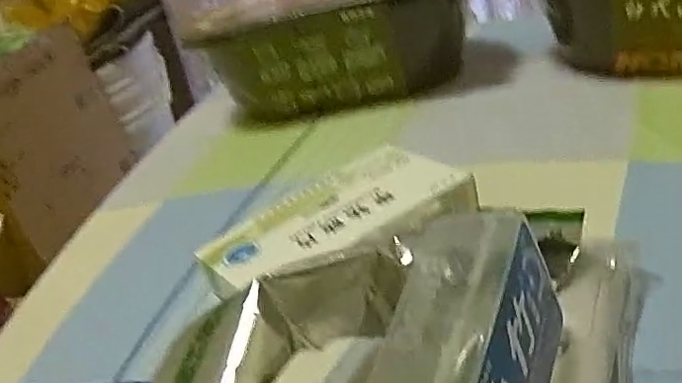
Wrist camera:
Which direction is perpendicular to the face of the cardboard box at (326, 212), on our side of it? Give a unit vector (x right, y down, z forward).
[-0.27, -0.85, -0.46]

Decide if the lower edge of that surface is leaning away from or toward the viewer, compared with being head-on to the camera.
Toward the viewer.

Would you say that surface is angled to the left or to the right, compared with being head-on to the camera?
To the left.

